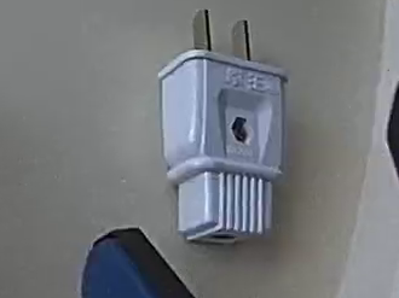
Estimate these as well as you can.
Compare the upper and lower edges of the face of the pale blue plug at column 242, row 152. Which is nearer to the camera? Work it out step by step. Normal (right, down, forward): x=0.52, y=-0.19, z=-0.83
Result: the lower edge
